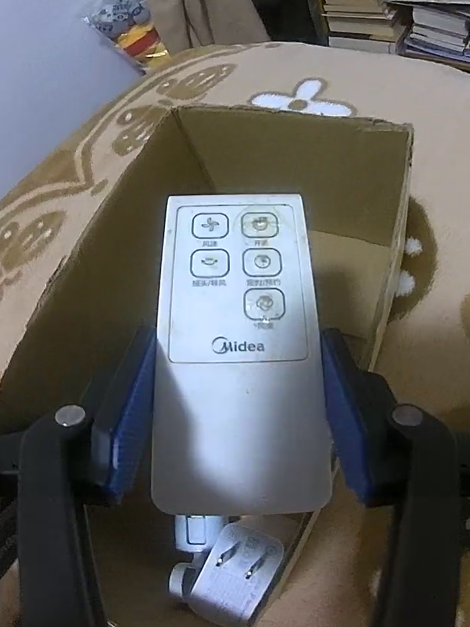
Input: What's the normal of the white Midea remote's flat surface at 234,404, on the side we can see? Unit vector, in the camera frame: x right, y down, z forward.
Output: [-0.08, -0.30, -0.95]
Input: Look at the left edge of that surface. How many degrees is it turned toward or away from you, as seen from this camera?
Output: 5 deg away.
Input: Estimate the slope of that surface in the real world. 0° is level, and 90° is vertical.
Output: 17 deg.
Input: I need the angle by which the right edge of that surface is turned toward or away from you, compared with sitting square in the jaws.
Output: 5 deg toward.
